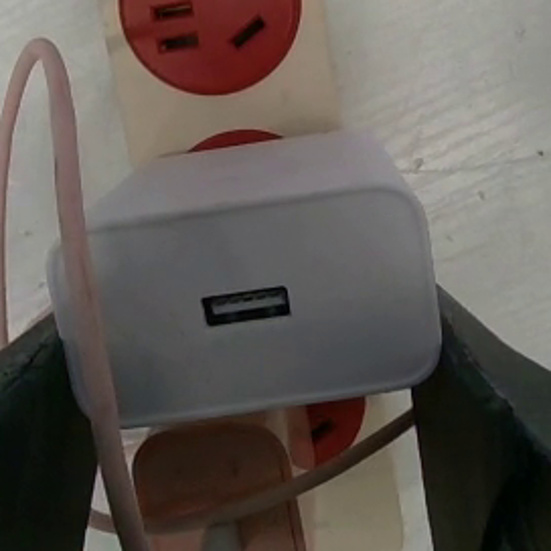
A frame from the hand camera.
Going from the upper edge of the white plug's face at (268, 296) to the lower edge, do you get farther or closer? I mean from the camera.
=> farther
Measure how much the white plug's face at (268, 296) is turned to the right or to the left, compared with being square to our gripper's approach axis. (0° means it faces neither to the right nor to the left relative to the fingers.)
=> left by 1°
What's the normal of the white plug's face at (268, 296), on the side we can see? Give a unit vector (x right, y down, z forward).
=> (-0.03, 0.32, -0.95)
